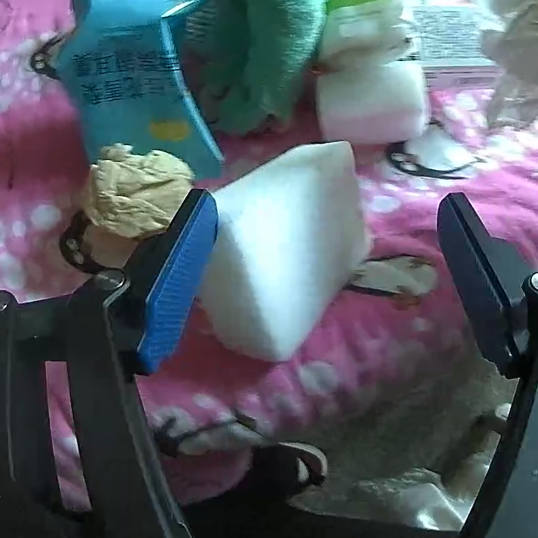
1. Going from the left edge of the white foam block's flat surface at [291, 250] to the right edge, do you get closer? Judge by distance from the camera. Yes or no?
No.
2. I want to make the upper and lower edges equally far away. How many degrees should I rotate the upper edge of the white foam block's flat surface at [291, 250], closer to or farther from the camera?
Turn it farther from the camera by 7°.
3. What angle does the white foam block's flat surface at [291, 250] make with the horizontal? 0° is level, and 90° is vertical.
47°.
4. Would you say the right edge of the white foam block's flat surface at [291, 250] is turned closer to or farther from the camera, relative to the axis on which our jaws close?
Farther.
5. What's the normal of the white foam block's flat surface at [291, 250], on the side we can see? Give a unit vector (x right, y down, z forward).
x=0.70, y=0.12, z=-0.70
